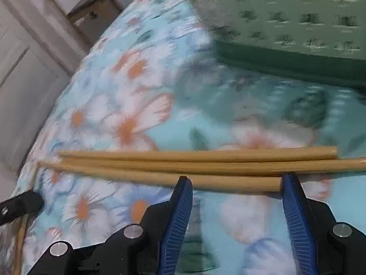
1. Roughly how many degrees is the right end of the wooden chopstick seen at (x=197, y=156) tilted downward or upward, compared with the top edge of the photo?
0 deg
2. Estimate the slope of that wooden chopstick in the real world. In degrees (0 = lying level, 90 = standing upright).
1 deg
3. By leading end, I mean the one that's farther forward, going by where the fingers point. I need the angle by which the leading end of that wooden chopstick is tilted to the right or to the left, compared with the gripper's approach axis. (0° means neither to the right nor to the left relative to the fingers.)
to the left by 70 deg
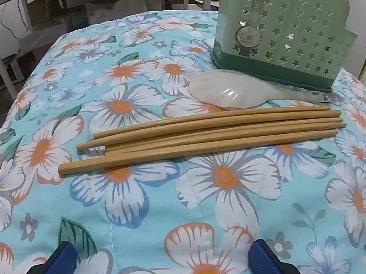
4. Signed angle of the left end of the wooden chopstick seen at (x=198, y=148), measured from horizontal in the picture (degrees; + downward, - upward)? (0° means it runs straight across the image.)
8
